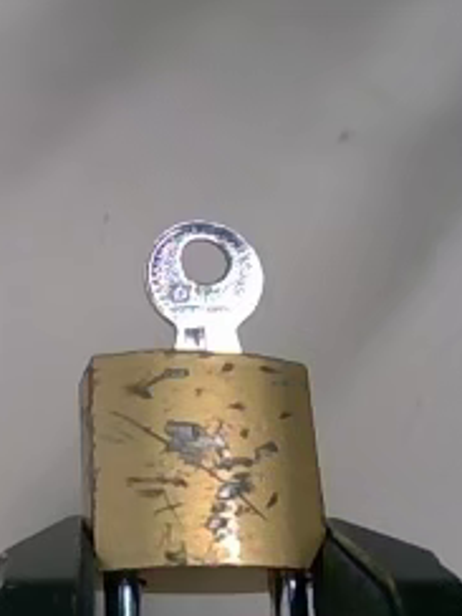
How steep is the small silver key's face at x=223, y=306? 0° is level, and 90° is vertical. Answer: 12°.
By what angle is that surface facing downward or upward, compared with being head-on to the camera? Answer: 32° up.
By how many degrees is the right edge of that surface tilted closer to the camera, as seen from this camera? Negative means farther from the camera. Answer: -13
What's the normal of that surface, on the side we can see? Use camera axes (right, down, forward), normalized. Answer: (0.20, -0.52, -0.83)
